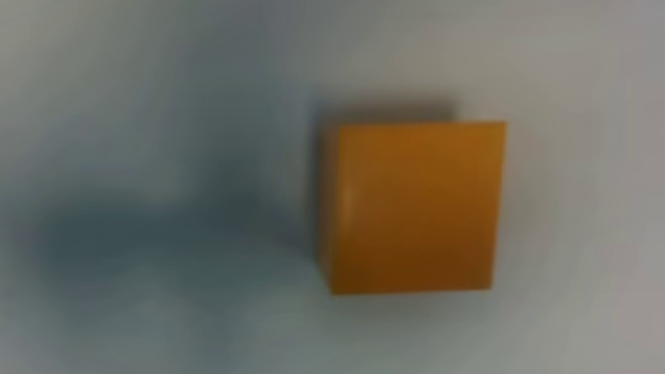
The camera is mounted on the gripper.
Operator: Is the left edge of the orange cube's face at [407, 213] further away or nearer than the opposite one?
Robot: Nearer.
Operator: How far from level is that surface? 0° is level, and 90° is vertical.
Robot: 3 degrees.
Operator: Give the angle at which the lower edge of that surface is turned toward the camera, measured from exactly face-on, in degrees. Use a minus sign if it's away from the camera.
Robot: -7
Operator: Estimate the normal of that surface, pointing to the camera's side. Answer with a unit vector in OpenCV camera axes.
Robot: x=0.11, y=0.09, z=-0.99
